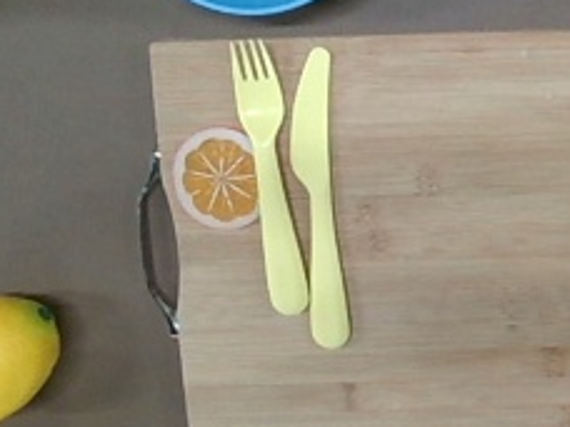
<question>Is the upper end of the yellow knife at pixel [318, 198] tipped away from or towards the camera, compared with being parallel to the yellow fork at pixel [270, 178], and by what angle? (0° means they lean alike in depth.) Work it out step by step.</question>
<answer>Ends: upper [305, 49]; lower [333, 348]
Axis, lower to upper (right, down, forward): [-0.10, -0.97, -0.20]
Other ends: upper [250, 41]; lower [290, 314]
Other axis, lower to upper: [-0.14, -0.97, -0.21]
Result: 0°</answer>
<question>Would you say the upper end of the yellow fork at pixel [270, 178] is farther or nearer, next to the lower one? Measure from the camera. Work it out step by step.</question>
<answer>Ends: upper [250, 41]; lower [290, 314]
Axis, lower to upper (right, down, forward): [-0.14, -0.97, -0.21]
Result: nearer</answer>
